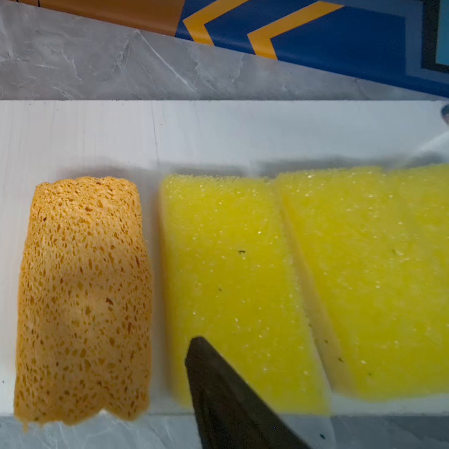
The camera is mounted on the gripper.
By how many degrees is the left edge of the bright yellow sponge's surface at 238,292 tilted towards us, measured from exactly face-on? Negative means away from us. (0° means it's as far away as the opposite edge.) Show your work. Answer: Normal (right, down, forward): x=0.43, y=-0.33, z=-0.84
Result: 28
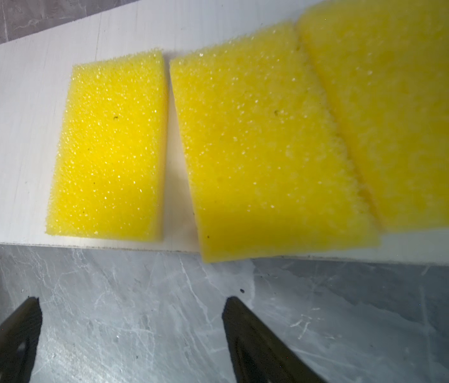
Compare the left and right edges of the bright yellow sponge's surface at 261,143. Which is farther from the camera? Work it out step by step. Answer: Normal (right, down, forward): x=0.08, y=-0.24, z=-0.97
Result: right
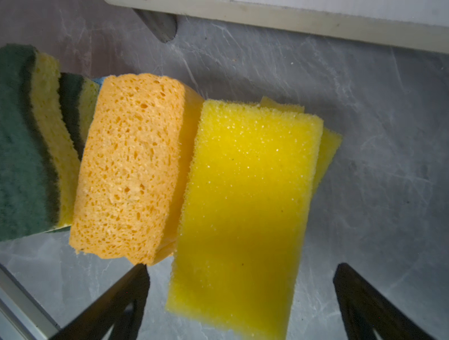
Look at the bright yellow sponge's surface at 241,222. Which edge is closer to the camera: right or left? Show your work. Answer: Normal (right, down, forward): x=-0.25, y=-0.04, z=-0.97
Result: right
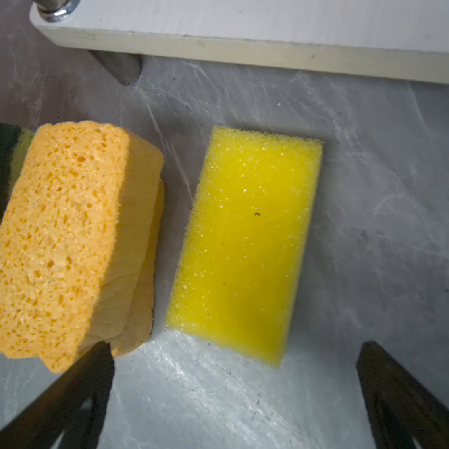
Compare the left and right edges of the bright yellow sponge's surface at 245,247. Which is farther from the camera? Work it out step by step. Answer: Normal (right, down, forward): x=-0.29, y=-0.10, z=-0.95
Result: left
